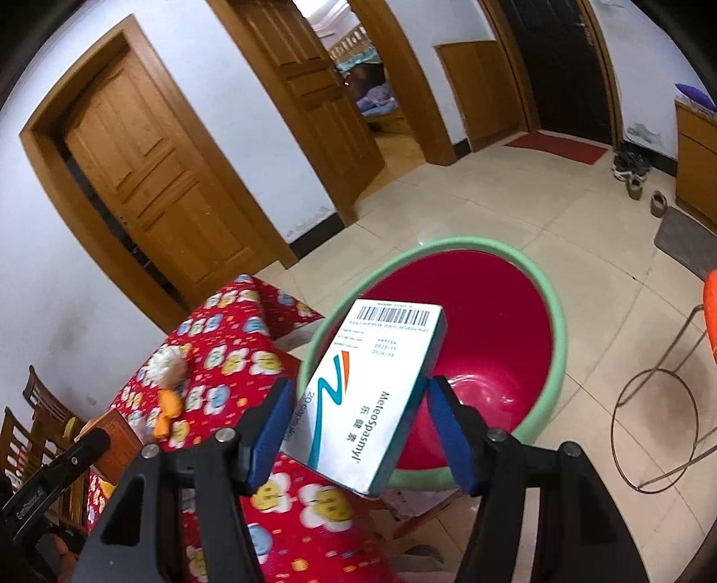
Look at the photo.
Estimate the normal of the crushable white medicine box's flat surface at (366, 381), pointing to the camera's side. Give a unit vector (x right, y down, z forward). (-0.27, -0.63, -0.73)
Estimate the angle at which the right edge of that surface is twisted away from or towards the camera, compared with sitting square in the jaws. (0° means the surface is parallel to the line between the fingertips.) Towards by 16°
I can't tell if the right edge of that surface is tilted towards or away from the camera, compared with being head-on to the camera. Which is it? Towards
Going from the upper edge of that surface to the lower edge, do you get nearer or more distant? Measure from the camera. Nearer
